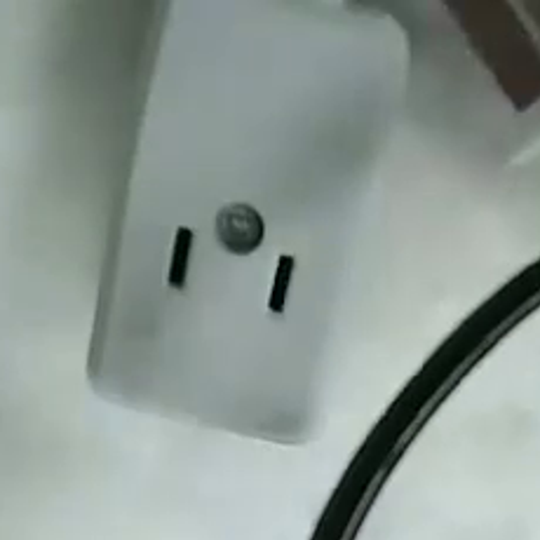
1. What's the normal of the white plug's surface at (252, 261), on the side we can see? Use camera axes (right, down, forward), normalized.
(-0.08, 0.14, -0.99)
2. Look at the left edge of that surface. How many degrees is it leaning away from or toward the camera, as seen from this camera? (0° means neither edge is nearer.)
away by 6 degrees
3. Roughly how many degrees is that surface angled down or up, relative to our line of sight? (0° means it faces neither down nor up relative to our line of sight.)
down by 8 degrees
